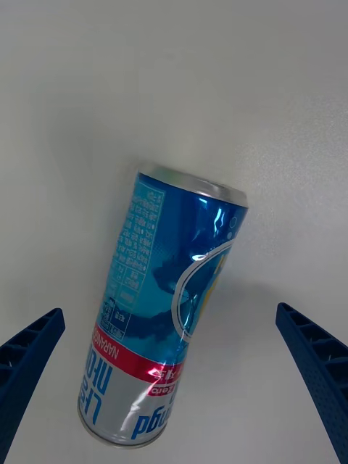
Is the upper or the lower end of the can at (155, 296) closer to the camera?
Upper
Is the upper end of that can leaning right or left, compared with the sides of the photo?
Right
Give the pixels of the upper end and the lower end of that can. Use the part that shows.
(189, 174) and (113, 444)
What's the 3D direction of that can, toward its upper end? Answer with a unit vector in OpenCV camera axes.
(0.26, -0.94, -0.22)
